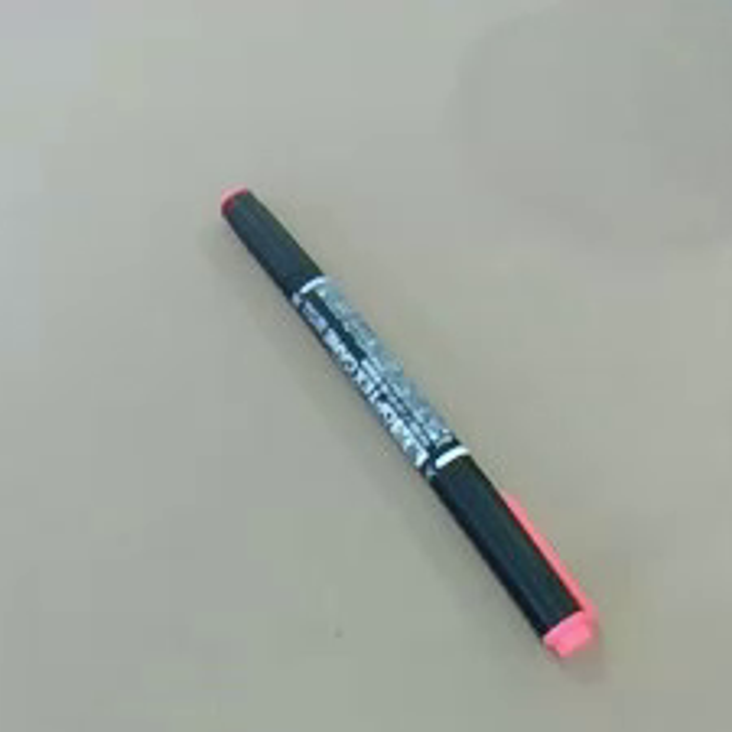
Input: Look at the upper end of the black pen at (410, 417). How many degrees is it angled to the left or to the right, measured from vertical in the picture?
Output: 39 degrees to the left
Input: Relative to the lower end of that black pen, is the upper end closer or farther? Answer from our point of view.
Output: farther
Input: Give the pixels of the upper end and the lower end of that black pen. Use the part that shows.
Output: (226, 198) and (582, 646)
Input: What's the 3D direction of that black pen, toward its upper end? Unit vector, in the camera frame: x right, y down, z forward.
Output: x=-0.58, y=-0.72, z=0.37
